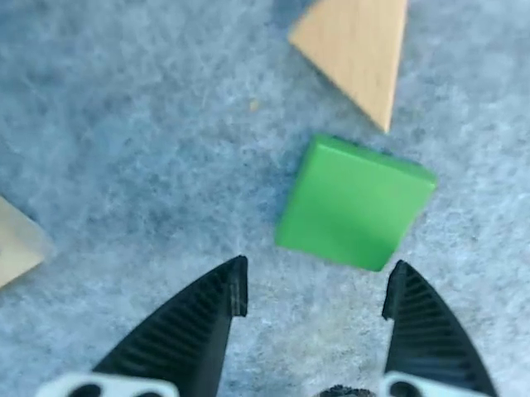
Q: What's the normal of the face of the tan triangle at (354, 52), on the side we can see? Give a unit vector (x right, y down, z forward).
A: (-0.13, 0.64, -0.75)
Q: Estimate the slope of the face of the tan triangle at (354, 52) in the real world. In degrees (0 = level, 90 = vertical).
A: 10°.
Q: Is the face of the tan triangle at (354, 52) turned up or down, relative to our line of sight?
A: Down.
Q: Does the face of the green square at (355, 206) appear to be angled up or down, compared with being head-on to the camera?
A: Down.
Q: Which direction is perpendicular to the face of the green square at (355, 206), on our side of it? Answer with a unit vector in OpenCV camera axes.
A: (-0.06, 0.52, -0.85)
